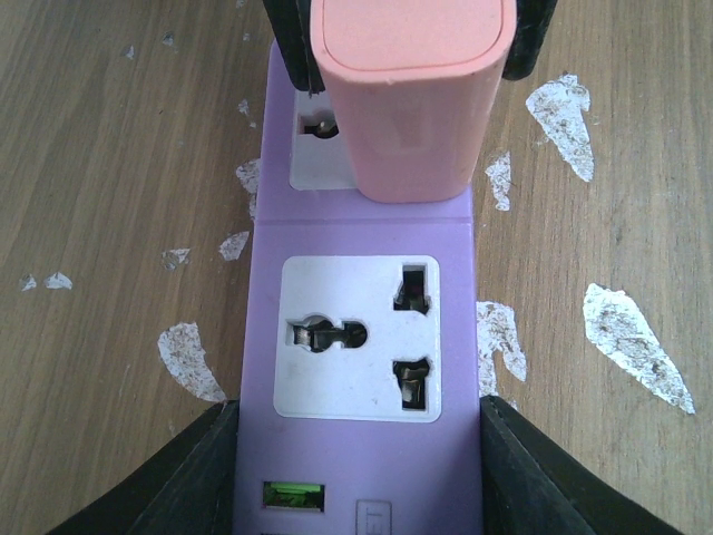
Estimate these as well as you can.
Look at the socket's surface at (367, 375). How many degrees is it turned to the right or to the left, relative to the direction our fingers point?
To the left by 7 degrees.
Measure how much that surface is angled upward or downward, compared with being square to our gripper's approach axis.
Upward by 40 degrees.
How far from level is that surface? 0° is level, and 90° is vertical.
1 degree.
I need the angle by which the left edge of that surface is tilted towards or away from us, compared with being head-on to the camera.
Away from us by 5 degrees.
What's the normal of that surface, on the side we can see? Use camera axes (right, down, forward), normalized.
(-0.11, -0.25, -0.96)
